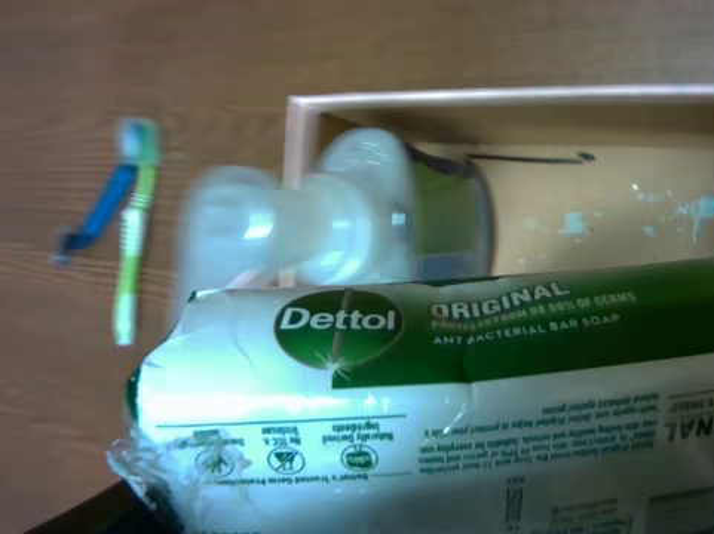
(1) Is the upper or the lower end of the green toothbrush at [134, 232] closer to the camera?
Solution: The upper end.
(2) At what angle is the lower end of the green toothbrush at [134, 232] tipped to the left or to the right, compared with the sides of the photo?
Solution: To the left by 8 deg.
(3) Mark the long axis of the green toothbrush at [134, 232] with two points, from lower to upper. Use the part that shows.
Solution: [119, 344] and [149, 120]
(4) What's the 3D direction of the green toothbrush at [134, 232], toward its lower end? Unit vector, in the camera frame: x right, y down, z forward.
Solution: (-0.20, 0.96, 0.21)
